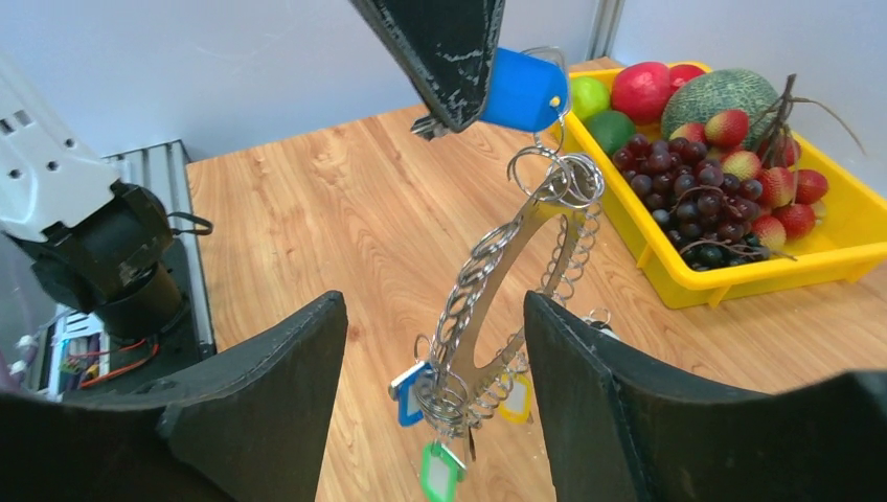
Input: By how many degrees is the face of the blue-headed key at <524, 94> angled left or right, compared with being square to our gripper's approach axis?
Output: Right by 17 degrees.
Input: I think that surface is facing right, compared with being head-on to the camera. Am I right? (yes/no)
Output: Yes.
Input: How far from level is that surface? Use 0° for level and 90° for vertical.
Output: 71 degrees.
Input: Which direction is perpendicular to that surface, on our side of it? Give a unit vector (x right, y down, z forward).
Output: x=0.28, y=0.45, z=-0.85
